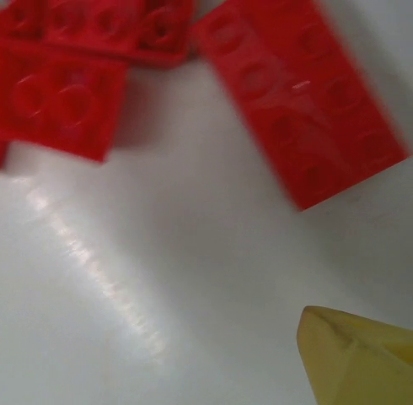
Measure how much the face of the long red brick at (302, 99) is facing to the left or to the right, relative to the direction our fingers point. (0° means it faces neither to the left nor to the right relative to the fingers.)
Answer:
16 deg left
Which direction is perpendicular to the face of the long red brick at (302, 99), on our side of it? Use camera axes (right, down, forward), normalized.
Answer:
[-0.10, 0.18, -0.98]
